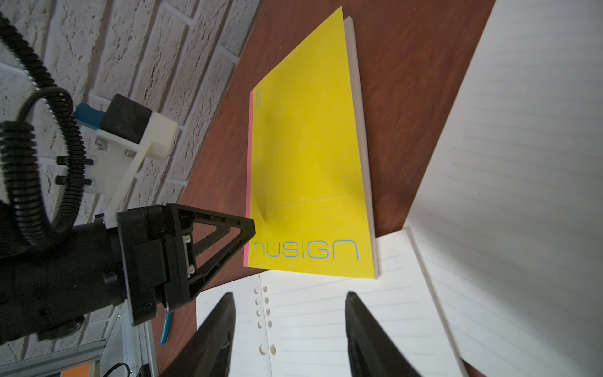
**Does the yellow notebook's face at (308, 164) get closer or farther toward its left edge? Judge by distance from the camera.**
Farther.

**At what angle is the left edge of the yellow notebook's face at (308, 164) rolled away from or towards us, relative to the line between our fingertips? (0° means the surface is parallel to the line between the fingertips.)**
41 degrees away from us.

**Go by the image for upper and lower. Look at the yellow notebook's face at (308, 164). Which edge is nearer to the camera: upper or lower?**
The lower edge.

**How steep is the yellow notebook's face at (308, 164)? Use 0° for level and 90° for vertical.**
0 degrees.

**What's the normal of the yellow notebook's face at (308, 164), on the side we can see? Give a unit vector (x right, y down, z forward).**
(-0.64, -0.16, -0.75)

